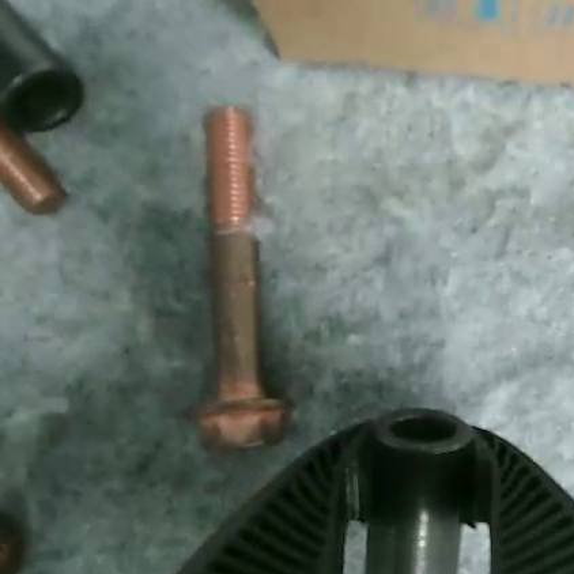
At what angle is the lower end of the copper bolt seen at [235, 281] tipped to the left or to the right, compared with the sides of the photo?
To the right by 2 degrees

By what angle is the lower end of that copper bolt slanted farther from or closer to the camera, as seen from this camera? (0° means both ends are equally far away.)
Closer to the camera by 15 degrees

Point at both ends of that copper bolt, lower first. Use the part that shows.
[239, 447] and [230, 107]

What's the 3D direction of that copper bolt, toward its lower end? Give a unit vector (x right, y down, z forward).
(0.03, 0.97, -0.23)

